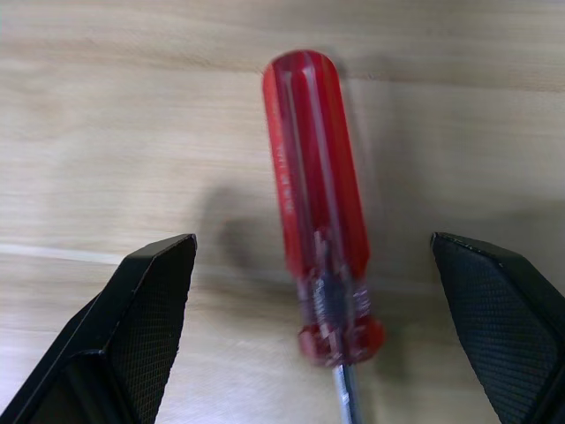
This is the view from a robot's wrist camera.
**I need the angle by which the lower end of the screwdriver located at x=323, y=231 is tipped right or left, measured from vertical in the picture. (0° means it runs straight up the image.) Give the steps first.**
Ends: lower x=356, y=423; upper x=292, y=51
Result: 10 deg right.

